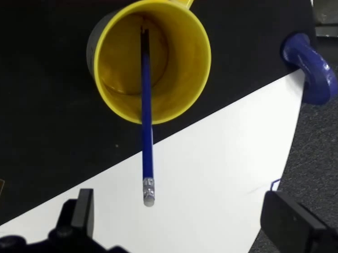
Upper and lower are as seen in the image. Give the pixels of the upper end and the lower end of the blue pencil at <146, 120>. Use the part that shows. <144, 27> and <148, 206>
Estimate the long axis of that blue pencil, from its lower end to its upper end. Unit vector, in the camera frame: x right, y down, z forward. [-0.06, -0.82, 0.57]
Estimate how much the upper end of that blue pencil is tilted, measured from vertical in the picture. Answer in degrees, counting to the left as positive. 1
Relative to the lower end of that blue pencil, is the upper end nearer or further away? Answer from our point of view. further away
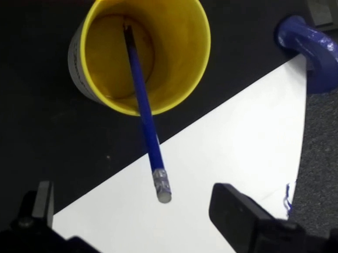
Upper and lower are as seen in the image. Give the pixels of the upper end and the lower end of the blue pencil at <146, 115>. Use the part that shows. <125, 24> and <165, 203>
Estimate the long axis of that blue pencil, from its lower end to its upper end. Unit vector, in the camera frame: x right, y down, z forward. [-0.21, -0.74, 0.64]
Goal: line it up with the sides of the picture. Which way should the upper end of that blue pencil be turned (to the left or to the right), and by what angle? turn it 13 degrees to the right
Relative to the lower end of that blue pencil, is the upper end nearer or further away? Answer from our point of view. further away
